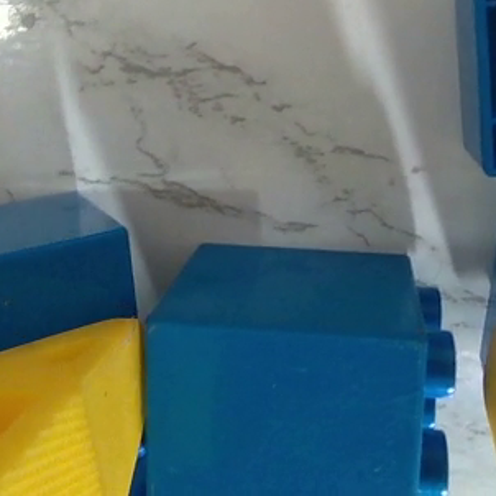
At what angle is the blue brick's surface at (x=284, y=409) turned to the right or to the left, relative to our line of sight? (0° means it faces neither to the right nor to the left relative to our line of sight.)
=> 8 degrees to the left.
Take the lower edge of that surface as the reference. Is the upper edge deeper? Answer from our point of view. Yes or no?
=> No.
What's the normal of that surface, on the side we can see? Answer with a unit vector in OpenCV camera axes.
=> (-0.18, 0.26, -0.95)
